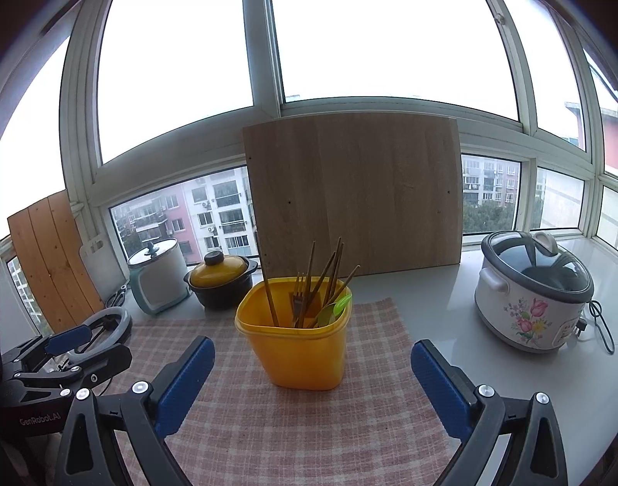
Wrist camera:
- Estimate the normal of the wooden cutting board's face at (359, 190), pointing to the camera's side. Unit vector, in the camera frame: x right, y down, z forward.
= [-0.02, 0.26, -0.97]
